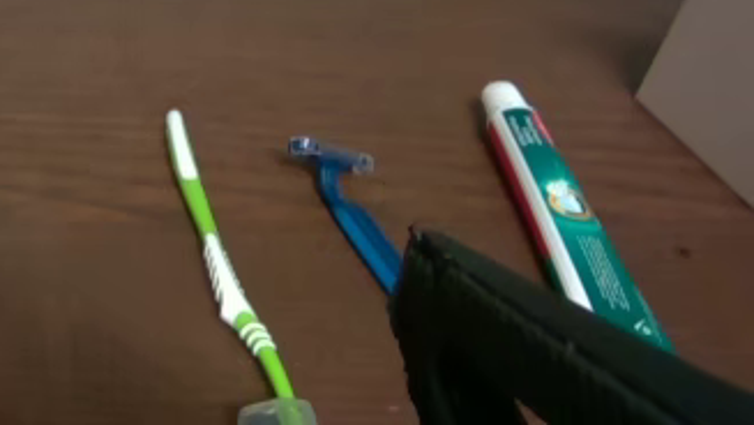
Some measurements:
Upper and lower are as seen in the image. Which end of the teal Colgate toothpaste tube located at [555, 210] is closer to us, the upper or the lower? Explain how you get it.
Ends: upper [485, 86]; lower [639, 356]
Axis, lower to upper (right, down, forward): x=-0.20, y=-0.77, z=0.61
Result: lower

